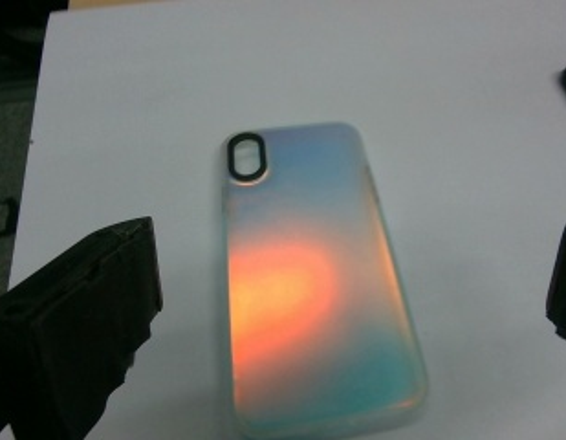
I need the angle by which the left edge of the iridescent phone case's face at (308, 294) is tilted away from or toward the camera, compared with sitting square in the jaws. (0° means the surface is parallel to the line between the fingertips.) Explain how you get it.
Normal (right, down, forward): x=-0.01, y=-0.53, z=-0.84
Line between the fingertips: x=1.00, y=0.00, z=-0.08
Result: Toward by 4°
